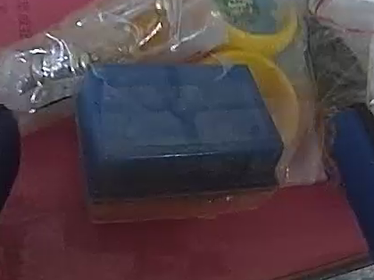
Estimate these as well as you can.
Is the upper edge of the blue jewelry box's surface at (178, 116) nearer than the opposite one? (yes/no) No.
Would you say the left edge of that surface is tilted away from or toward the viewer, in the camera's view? Toward the viewer.
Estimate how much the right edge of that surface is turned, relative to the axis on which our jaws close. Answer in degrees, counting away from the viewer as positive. 9
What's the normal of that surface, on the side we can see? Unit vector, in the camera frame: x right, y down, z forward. (0.18, -0.49, -0.85)
